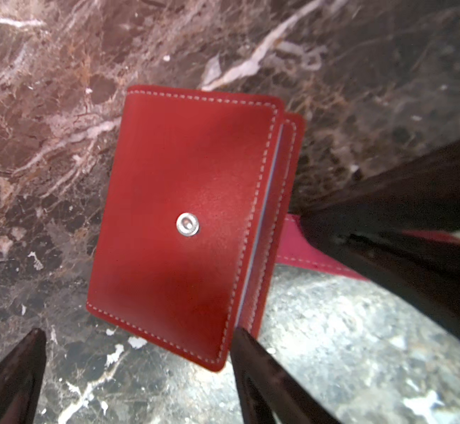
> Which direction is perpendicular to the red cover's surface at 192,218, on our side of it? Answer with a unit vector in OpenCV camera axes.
[0.02, 0.02, -1.00]
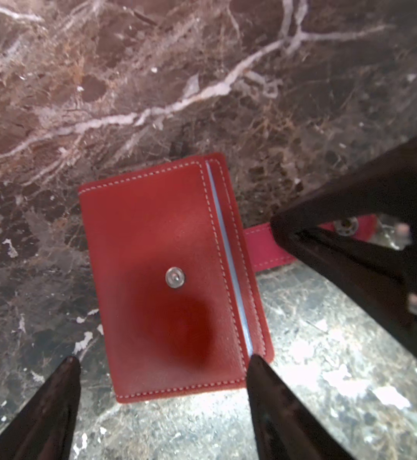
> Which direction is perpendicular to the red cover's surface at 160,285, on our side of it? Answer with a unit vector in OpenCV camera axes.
[0.02, -0.01, -1.00]
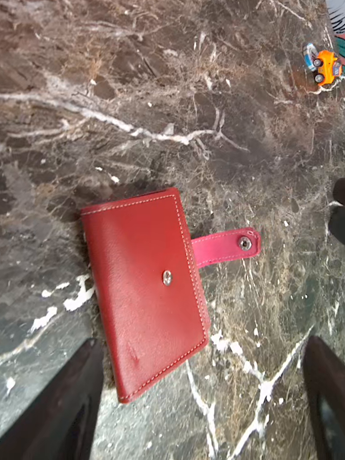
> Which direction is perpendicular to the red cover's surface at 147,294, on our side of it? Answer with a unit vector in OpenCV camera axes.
[0.60, -0.07, -0.80]
